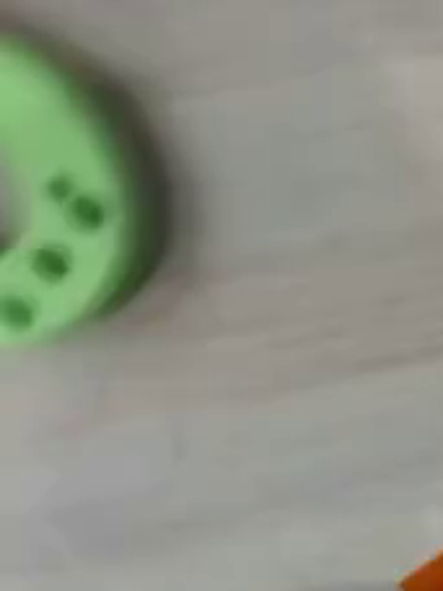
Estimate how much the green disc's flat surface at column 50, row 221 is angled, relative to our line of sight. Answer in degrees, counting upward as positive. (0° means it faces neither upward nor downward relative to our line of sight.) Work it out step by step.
Normal (right, down, forward): [-0.42, 0.22, -0.88]
Result: -12
